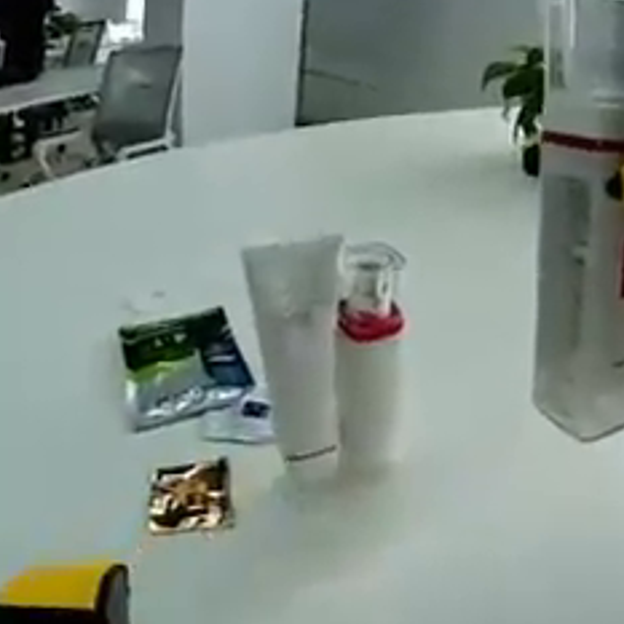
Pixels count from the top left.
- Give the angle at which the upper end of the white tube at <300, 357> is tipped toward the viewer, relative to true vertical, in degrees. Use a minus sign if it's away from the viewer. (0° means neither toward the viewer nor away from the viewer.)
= -2
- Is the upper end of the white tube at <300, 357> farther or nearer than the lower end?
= nearer
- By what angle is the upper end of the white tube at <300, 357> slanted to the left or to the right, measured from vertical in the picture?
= left by 6°
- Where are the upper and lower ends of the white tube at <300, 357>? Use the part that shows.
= <290, 238> and <315, 476>
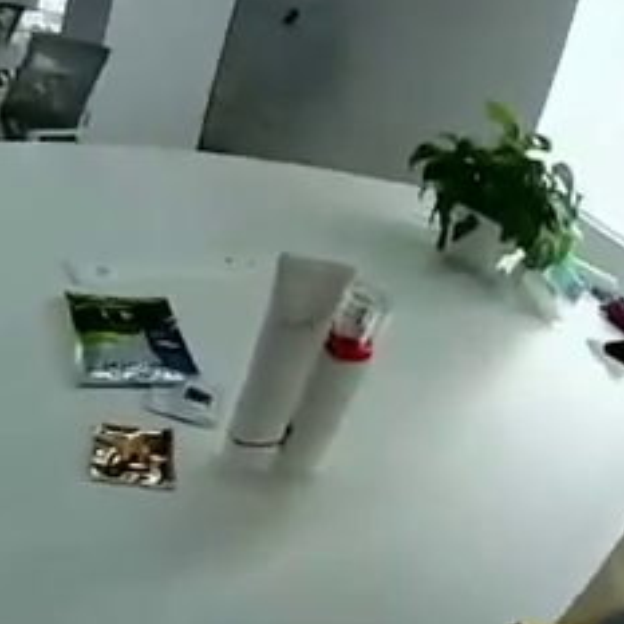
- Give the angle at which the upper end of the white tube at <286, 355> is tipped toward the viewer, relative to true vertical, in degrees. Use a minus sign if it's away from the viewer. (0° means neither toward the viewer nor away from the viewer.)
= -1
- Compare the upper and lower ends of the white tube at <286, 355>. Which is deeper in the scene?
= lower
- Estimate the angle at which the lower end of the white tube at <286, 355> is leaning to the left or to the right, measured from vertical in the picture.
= left by 20°
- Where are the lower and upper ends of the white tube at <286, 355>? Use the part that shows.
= <247, 455> and <321, 255>
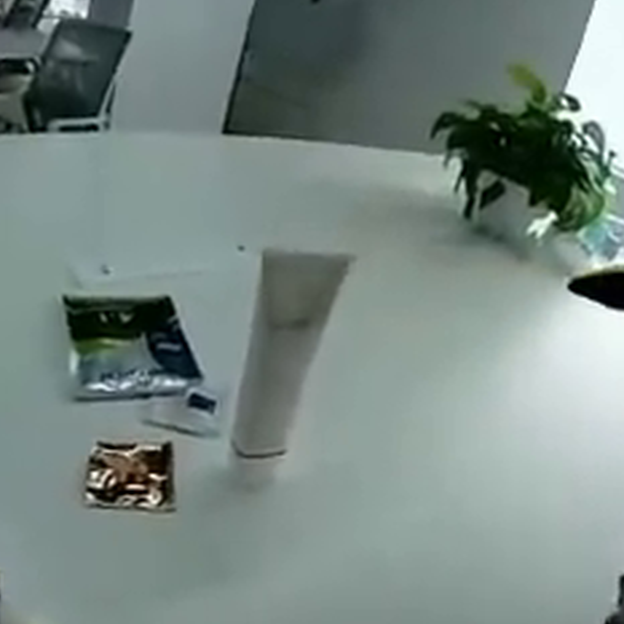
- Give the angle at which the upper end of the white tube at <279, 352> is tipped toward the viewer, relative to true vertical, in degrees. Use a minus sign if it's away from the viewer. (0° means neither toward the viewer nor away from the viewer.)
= -2
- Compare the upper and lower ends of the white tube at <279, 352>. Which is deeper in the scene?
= lower
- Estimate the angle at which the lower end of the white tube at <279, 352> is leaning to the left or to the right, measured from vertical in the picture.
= left by 14°
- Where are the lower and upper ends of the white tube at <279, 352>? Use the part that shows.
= <253, 461> and <306, 244>
